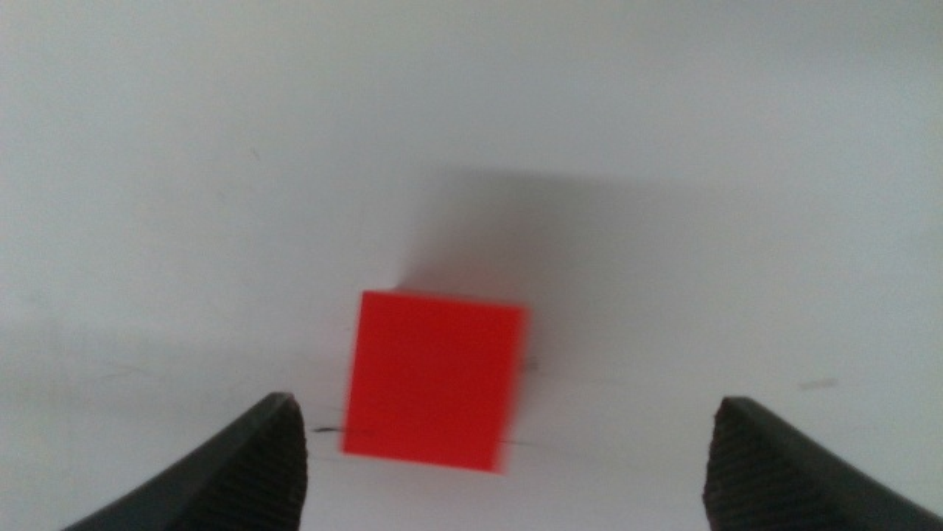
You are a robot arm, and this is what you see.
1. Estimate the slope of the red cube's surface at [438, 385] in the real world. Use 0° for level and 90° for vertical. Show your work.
Normal (right, down, forward): [-0.07, 0.04, -1.00]
Up: [-0.07, 0.00, -1.00]
Result: 2 degrees
